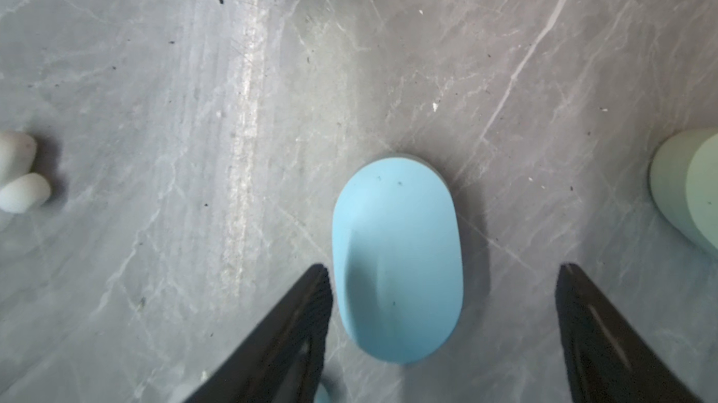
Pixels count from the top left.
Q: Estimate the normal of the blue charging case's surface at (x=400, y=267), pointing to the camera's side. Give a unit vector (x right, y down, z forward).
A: (-0.10, 0.25, -0.96)
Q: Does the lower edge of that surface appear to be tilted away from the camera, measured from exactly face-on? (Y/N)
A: Y
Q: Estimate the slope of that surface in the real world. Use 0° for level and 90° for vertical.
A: 4°.
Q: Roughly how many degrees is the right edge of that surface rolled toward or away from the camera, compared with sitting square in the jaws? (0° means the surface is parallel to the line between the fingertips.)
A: Away from the camera by 7°.
